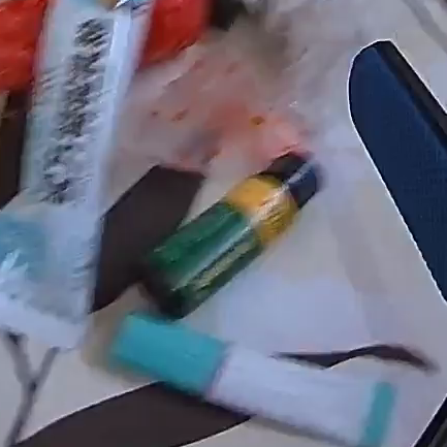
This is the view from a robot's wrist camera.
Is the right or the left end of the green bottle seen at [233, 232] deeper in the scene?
The right end
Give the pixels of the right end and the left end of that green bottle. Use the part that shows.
[311, 160] and [150, 298]
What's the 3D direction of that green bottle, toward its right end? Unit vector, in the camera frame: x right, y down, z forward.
x=0.67, y=-0.59, z=0.44
